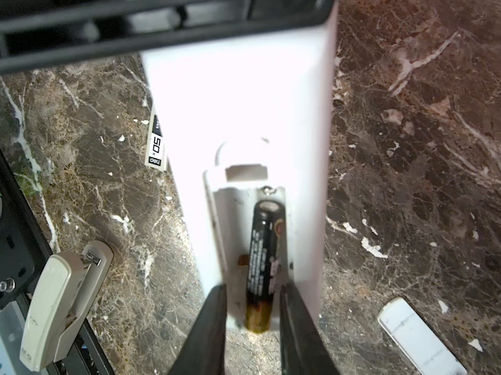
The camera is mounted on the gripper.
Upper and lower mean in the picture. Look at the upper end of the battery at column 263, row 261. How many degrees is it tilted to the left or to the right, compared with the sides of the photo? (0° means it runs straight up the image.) 6° to the right
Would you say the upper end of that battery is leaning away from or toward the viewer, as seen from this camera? Toward the viewer
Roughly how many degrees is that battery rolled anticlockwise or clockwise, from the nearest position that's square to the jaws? 5° clockwise
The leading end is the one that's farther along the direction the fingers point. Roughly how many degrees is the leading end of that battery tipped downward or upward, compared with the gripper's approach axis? 74° upward
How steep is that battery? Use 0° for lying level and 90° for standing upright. 18°
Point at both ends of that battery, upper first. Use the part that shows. column 269, row 199 and column 256, row 332
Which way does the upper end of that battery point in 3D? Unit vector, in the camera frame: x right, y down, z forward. (0.08, -0.94, -0.32)
